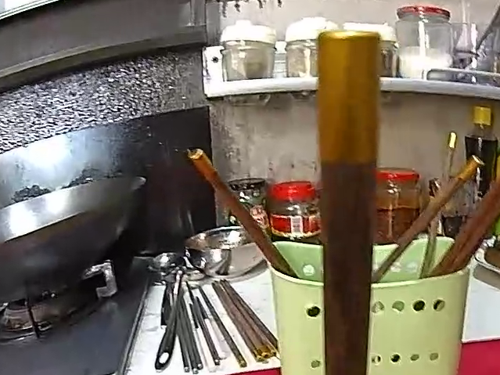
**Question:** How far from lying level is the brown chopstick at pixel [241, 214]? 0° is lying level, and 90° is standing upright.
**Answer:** 54°

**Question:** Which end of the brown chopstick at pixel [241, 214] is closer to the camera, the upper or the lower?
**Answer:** the upper end

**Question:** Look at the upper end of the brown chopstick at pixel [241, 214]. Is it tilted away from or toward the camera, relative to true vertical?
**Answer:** toward the camera

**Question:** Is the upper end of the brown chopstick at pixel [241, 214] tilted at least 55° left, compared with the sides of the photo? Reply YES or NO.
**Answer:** NO

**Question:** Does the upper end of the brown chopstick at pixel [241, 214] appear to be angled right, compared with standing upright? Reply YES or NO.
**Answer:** NO

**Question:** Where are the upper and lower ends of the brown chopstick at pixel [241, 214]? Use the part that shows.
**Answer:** [190, 150] and [291, 279]

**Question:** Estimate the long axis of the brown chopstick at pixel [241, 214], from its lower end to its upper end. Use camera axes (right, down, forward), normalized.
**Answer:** (-0.49, -0.69, -0.52)

